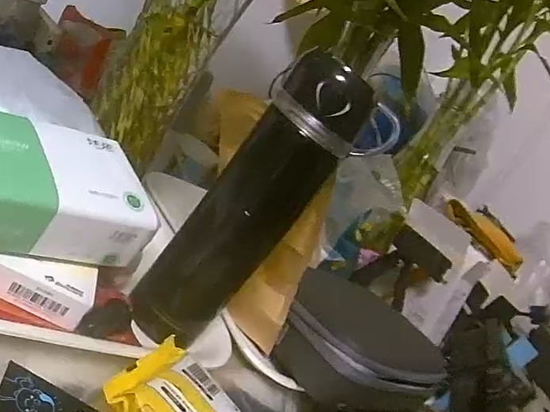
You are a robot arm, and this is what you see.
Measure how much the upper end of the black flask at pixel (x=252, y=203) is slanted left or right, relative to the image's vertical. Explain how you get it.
Ends: upper (x=345, y=64); lower (x=148, y=335)
Result: 36 degrees right.

